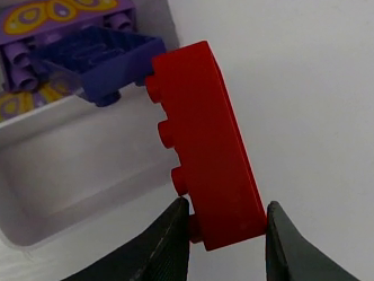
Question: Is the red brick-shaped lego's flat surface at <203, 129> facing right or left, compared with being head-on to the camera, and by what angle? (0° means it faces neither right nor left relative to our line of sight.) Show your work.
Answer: Normal (right, down, forward): x=-0.08, y=-0.12, z=-0.99
Result: 3 degrees left

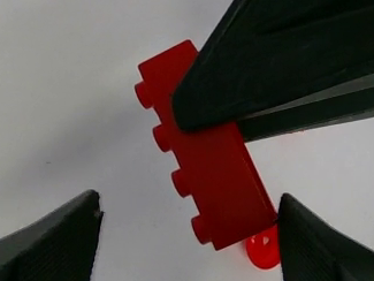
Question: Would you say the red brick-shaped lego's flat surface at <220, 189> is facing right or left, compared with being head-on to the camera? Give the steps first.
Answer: Normal (right, down, forward): x=-0.22, y=0.00, z=-0.98
Result: left

